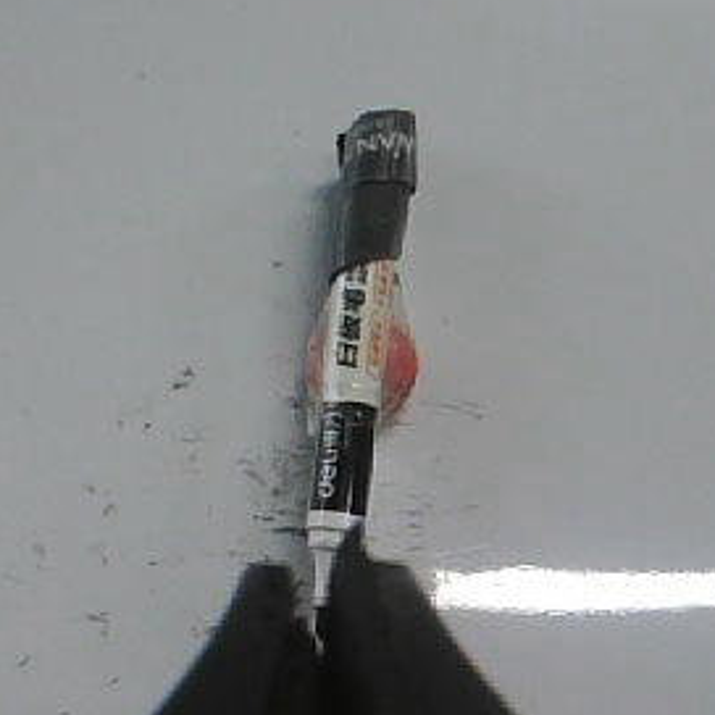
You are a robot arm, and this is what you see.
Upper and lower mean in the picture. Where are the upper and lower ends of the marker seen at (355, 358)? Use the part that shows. (383, 108) and (327, 607)
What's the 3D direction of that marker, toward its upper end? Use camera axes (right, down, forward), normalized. x=0.11, y=-0.99, z=0.12
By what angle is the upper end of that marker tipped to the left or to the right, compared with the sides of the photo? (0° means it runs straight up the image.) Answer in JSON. {"direction": "right", "degrees": 6}
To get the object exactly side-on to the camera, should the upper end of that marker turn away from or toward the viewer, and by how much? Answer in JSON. {"turn": "toward", "degrees": 7}
